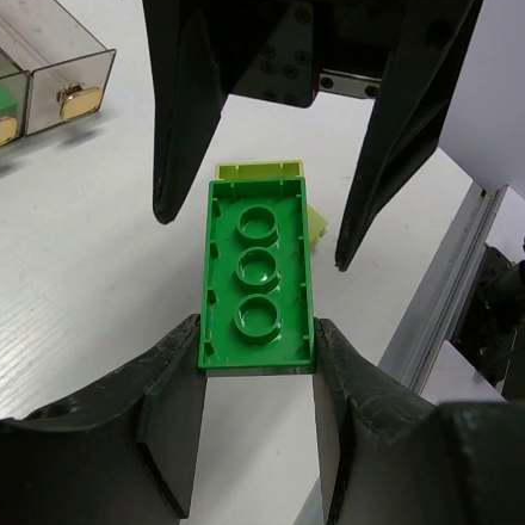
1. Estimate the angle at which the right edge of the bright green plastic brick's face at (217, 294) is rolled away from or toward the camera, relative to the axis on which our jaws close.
1 degree toward
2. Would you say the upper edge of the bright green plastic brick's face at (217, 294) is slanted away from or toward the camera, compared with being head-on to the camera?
Away
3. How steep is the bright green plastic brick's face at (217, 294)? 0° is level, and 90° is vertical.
29 degrees
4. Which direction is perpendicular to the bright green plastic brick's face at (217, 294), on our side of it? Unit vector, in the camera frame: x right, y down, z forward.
x=-0.05, y=-0.53, z=-0.85
